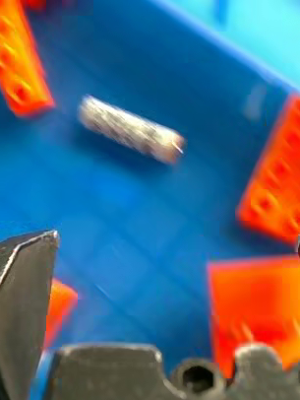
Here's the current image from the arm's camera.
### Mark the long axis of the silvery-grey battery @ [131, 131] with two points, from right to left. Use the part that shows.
[182, 152] and [79, 108]

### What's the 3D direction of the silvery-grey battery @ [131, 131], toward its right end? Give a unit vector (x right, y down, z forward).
x=0.85, y=0.41, z=-0.34

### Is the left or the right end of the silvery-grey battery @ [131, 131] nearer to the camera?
the right end

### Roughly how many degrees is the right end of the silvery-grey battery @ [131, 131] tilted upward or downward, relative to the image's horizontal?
23° downward

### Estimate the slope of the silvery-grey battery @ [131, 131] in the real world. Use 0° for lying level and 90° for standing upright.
5°

